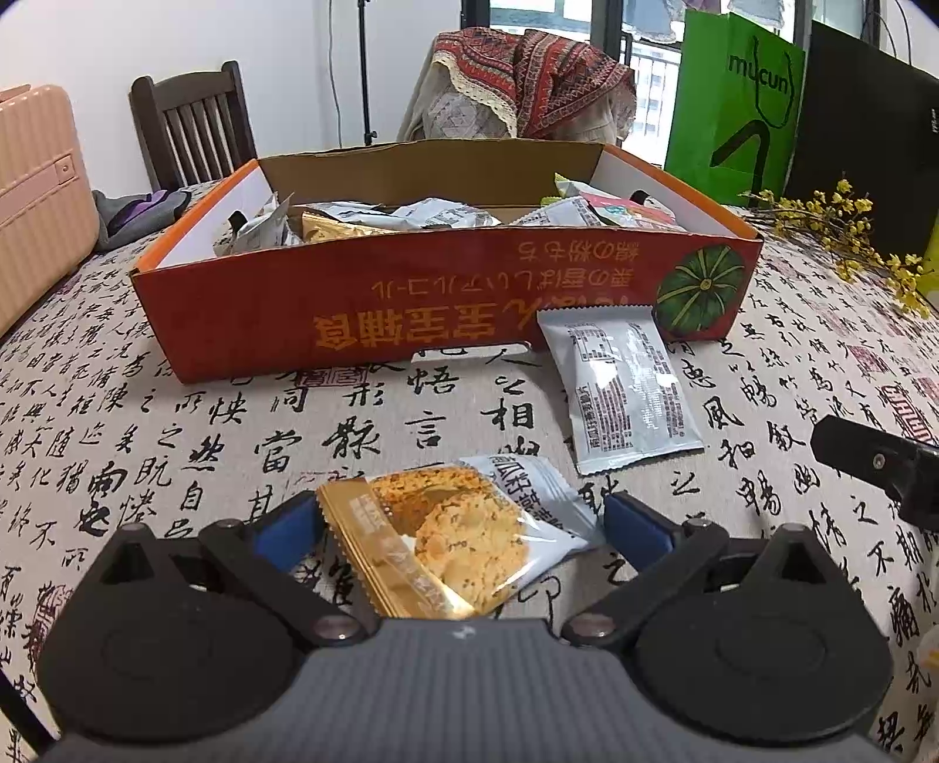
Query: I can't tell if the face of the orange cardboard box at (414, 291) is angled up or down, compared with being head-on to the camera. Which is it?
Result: down
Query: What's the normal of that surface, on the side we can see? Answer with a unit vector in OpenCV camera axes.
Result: (0.15, 0.70, -0.69)
